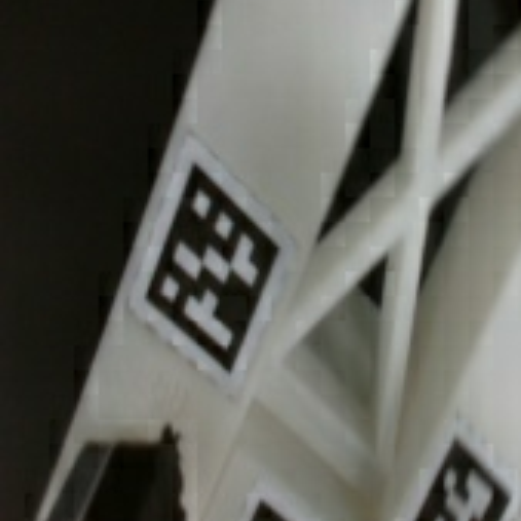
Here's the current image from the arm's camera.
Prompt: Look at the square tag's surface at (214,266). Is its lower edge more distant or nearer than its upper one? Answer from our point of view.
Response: more distant

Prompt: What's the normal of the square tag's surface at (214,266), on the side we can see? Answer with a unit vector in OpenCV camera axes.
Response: (-0.03, 0.41, -0.91)

